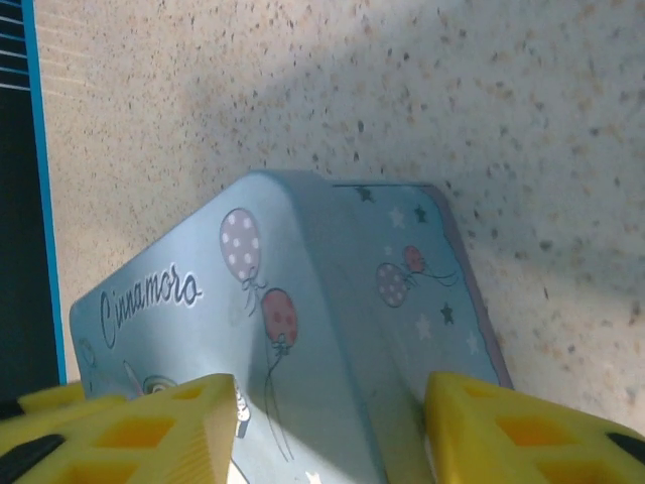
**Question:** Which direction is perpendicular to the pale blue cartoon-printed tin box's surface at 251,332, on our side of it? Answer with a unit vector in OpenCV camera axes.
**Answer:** x=-0.66, y=0.07, z=-0.75

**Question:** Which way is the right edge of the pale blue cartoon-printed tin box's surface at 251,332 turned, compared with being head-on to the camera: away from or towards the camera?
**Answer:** towards

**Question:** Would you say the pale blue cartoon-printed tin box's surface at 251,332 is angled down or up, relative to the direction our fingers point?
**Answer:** up

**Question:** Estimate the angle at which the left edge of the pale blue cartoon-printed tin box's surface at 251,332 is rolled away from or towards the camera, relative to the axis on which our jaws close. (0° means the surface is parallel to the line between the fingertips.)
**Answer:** away by 40°

